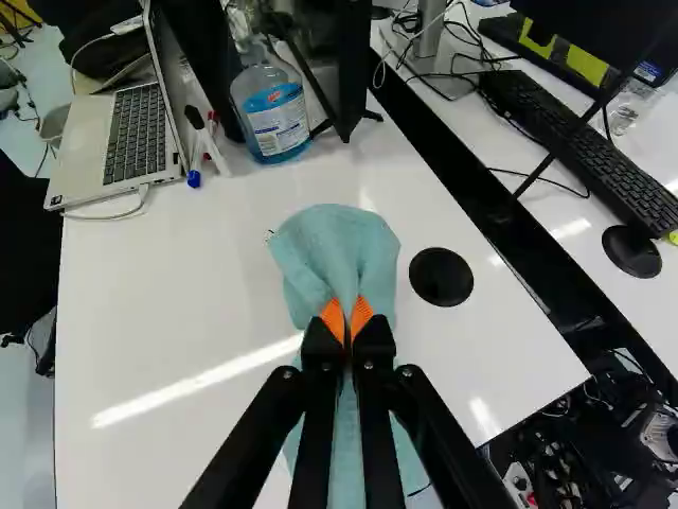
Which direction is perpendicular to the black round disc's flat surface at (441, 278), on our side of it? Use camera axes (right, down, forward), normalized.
x=-0.03, y=-0.48, z=-0.87
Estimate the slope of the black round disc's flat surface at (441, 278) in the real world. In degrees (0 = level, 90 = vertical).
1°
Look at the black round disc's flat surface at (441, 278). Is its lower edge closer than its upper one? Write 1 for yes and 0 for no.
1
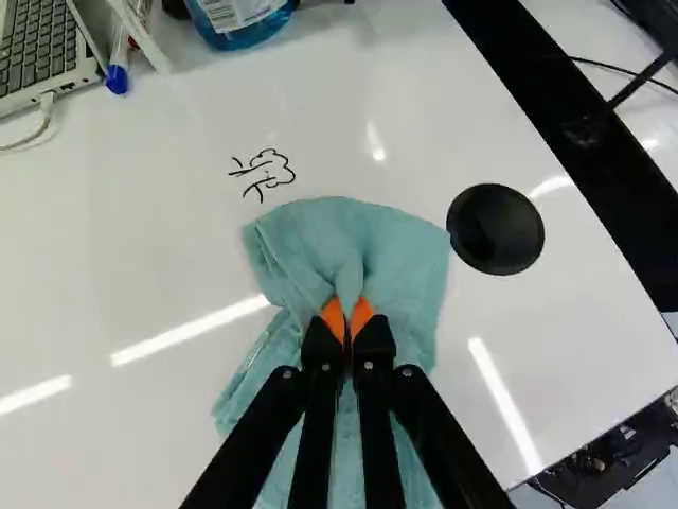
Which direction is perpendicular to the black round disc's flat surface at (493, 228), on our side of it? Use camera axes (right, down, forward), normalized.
x=-0.04, y=-0.28, z=-0.96
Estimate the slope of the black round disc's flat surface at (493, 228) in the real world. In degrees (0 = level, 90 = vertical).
0°
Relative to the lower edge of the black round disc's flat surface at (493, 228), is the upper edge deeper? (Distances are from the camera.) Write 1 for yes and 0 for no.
1
